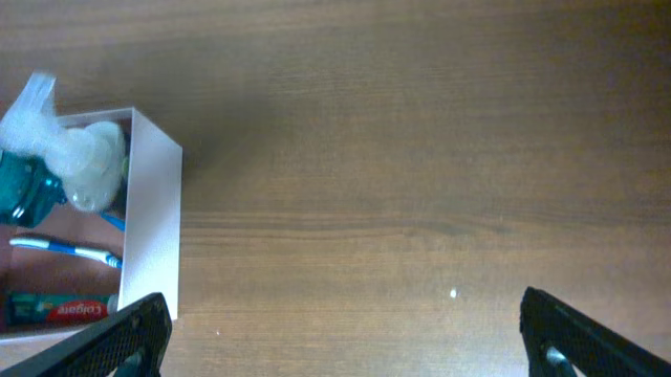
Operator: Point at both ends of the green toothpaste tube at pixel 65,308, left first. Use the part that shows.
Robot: 4,310 and 116,307
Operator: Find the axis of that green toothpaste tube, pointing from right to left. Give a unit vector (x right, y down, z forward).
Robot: [-0.99, 0.08, 0.15]
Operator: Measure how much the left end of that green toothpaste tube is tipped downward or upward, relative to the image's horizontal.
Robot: 2° downward
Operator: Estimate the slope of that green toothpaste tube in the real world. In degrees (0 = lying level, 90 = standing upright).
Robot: 6°
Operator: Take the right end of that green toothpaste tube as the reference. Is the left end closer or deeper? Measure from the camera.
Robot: deeper
